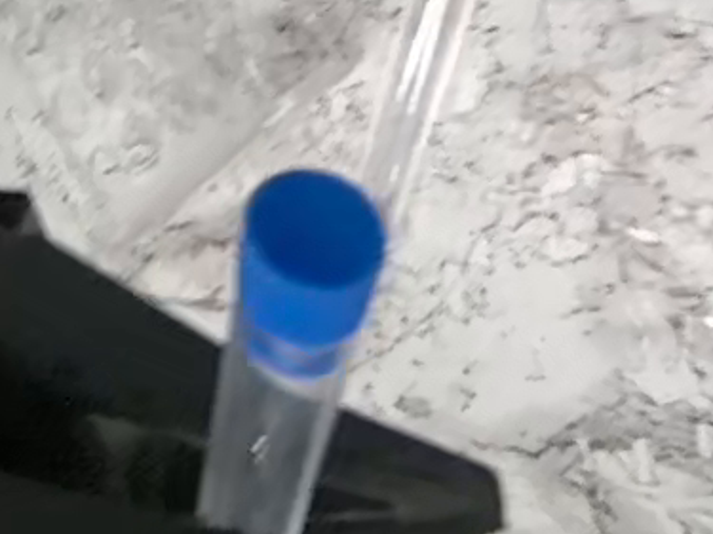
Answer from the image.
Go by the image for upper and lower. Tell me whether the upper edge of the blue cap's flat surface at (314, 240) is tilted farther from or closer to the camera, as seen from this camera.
Farther from the camera
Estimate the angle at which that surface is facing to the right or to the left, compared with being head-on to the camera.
To the right by 1 degree
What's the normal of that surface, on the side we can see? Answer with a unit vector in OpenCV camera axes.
[0.05, -0.30, -0.95]
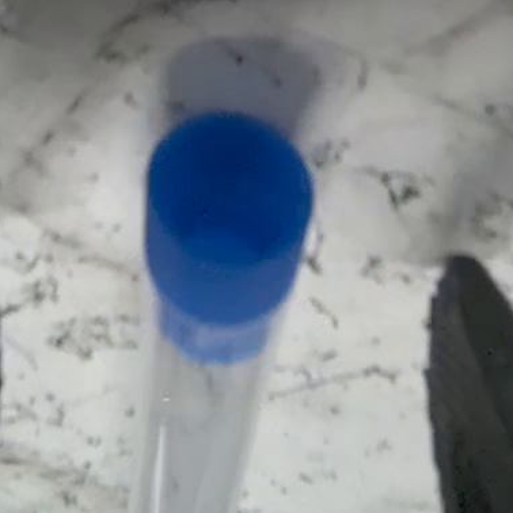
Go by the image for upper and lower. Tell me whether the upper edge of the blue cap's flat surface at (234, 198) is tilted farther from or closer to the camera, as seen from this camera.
Farther from the camera
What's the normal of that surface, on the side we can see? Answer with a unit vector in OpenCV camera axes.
[0.11, -0.36, -0.93]
